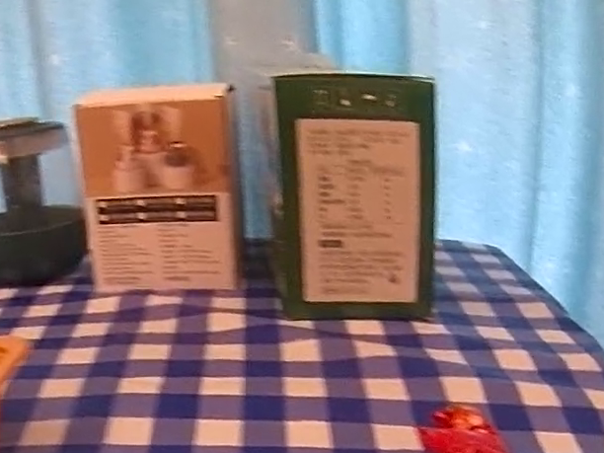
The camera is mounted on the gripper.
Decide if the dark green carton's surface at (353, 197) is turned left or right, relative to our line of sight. Right.
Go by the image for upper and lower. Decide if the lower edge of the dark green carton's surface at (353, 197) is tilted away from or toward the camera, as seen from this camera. Away from the camera.
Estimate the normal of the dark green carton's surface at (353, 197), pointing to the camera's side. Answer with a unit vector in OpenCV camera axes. [0.12, 0.24, -0.96]
